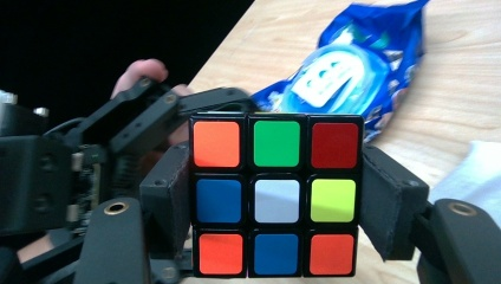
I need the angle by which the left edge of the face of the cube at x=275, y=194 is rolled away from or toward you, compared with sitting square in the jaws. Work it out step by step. Normal (right, down, forward): (0.01, 0.07, -1.00)
Line between the fingertips: (1.00, 0.01, 0.01)
Result: 0°
